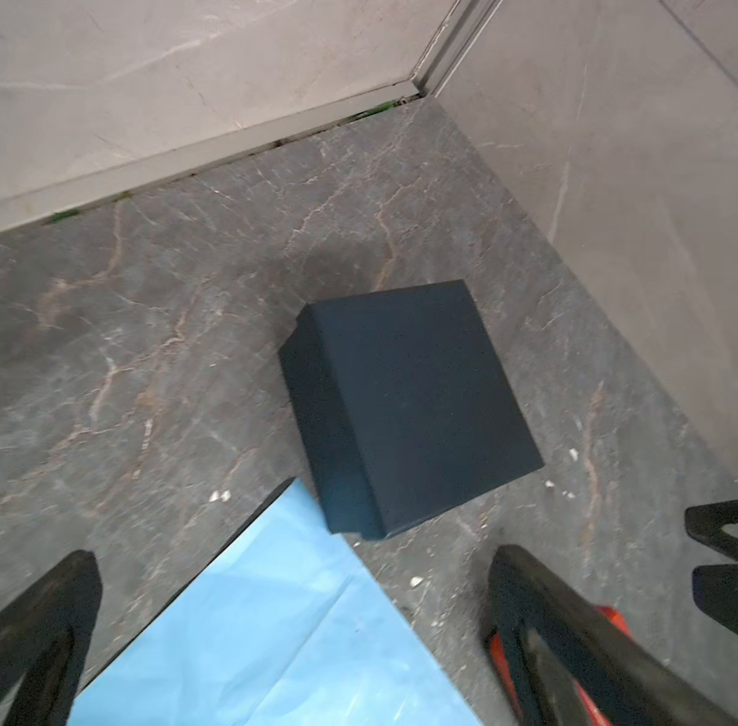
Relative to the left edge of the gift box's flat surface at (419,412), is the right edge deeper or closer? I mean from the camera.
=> Deeper.
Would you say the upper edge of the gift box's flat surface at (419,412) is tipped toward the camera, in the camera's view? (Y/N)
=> N
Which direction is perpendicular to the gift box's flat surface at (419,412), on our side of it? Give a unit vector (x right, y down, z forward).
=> x=0.49, y=-0.34, z=-0.80
